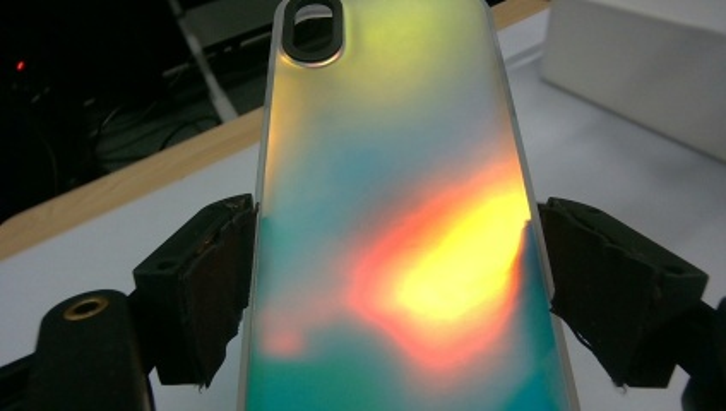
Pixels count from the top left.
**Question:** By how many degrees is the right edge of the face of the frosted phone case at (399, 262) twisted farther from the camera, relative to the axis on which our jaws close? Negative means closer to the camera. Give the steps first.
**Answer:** Normal (right, down, forward): [-0.01, -0.25, -0.97]
Line between the fingertips: [1.00, 0.00, 0.00]
Result: -1

